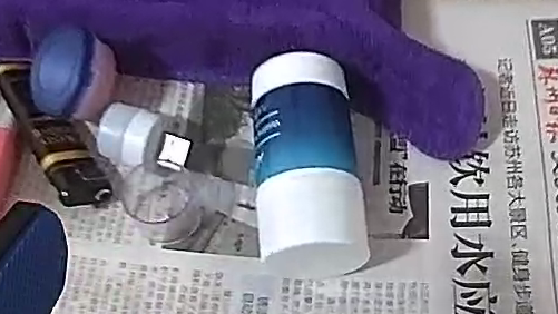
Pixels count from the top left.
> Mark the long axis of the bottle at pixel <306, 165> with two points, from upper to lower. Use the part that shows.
<294, 52> and <320, 278>
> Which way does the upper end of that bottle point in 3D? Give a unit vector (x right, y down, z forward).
x=-0.08, y=-0.89, z=0.45
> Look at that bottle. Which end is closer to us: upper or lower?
the lower end
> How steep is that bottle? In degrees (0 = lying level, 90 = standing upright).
3°
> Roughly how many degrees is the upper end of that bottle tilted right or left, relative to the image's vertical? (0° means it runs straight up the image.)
left by 6°
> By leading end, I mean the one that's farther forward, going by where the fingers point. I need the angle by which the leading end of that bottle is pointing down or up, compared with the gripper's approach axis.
up by 37°
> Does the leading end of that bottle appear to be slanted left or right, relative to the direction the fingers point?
left
